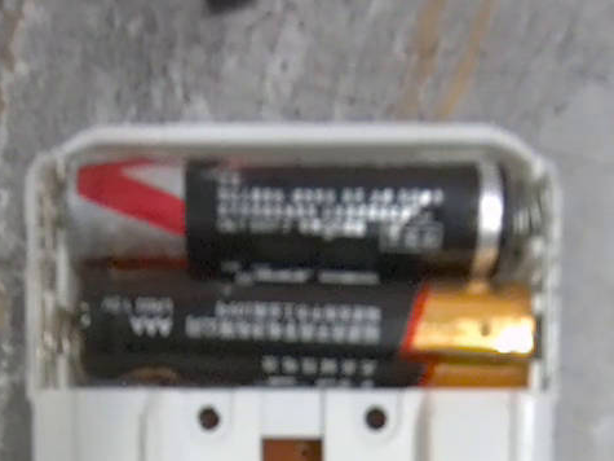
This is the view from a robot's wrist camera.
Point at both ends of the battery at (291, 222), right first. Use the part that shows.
(512, 230) and (67, 214)

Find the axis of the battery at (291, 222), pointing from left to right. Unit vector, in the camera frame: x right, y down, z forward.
(1.00, 0.03, 0.04)

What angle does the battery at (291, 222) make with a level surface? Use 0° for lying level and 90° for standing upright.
4 degrees.

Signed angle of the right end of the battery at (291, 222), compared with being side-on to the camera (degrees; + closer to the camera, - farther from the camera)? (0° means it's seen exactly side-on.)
-2

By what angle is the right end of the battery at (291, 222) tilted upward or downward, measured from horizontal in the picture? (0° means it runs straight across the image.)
2 degrees down.

